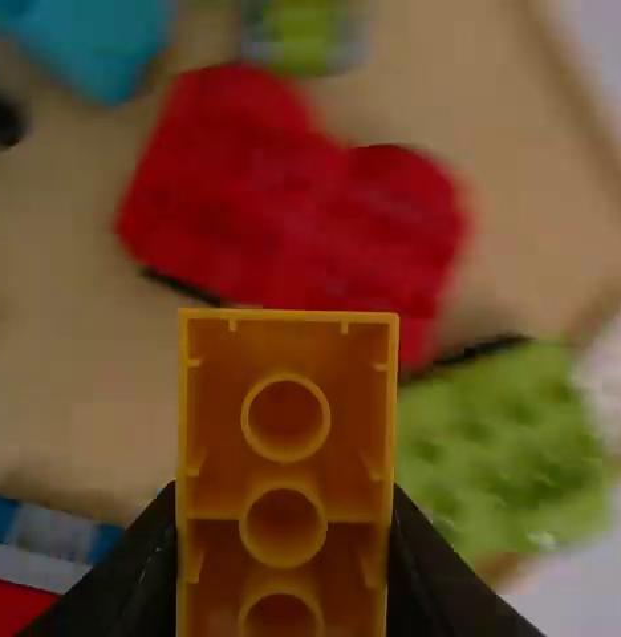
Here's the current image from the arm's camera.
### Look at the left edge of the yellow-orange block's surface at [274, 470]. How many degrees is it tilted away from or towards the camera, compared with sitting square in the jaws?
towards the camera by 1°

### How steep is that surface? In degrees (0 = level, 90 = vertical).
11°

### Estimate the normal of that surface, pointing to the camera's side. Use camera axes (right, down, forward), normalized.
x=0.09, y=-0.04, z=-1.00

